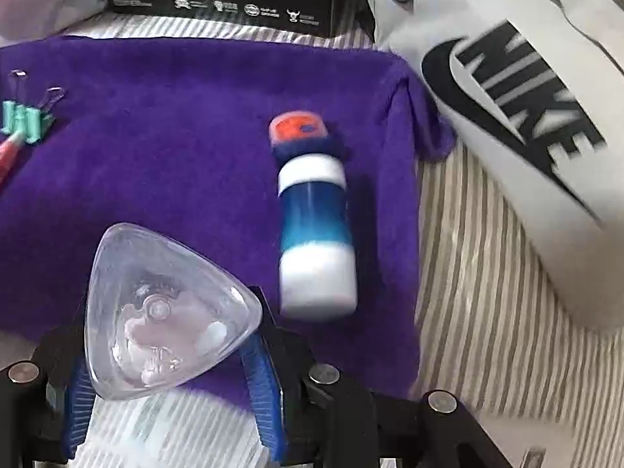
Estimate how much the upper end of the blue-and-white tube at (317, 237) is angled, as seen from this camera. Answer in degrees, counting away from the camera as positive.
24

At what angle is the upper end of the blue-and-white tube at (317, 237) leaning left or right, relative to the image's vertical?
4 deg left

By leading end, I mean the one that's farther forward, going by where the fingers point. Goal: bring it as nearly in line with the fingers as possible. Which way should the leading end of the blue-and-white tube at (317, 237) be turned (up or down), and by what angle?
turn it 47 deg down

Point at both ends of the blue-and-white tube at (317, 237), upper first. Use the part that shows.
(309, 153) and (320, 321)

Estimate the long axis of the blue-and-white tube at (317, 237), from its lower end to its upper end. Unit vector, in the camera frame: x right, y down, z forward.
(-0.06, -0.92, 0.39)

